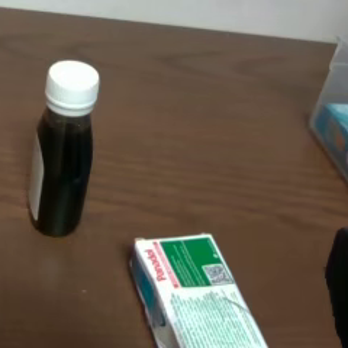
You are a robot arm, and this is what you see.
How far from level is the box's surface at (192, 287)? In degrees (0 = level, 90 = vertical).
3°.
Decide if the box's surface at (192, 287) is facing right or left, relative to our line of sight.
Right.
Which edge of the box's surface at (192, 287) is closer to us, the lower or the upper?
Lower.
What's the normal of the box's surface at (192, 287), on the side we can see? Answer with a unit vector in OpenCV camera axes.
x=0.20, y=-0.77, z=-0.61
